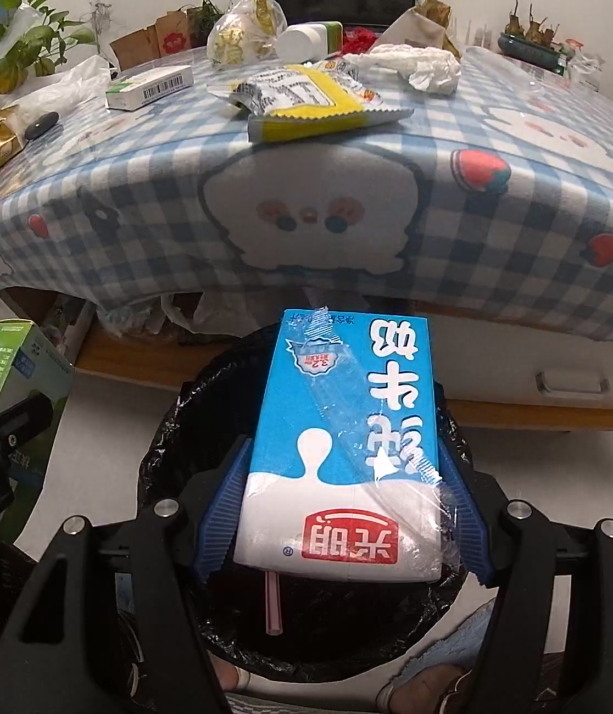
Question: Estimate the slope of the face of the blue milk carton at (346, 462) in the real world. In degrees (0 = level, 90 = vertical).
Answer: 6 degrees

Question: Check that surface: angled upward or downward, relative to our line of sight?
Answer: up

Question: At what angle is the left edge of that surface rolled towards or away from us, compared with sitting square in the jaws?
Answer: towards by 1 degree

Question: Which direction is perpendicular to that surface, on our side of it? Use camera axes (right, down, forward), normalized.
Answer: x=-0.08, y=-0.57, z=-0.81

